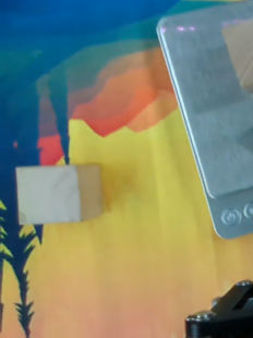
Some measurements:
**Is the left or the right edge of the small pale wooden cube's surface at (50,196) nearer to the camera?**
right

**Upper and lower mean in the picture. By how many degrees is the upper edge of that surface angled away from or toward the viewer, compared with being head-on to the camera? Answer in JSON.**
{"direction": "toward", "degrees": 5}

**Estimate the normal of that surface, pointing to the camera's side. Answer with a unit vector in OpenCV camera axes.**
(-0.31, 0.03, -0.95)

